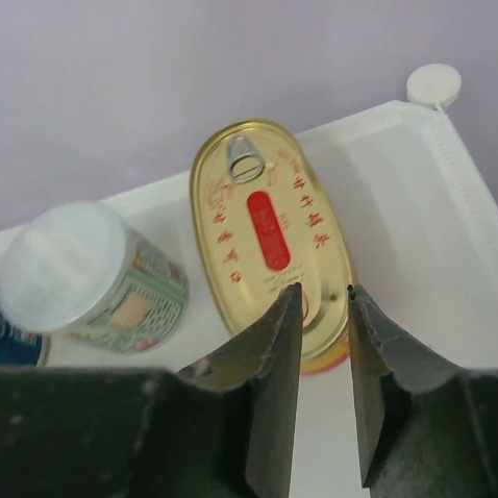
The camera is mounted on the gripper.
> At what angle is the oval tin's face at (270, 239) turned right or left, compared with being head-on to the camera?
20° left.
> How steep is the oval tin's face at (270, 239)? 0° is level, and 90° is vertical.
1°.
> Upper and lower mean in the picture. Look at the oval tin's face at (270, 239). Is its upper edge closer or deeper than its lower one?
Deeper.
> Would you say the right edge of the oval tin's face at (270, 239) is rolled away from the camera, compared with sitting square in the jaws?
No.
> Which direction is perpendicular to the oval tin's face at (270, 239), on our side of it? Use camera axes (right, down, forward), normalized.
x=-0.36, y=-0.41, z=-0.84
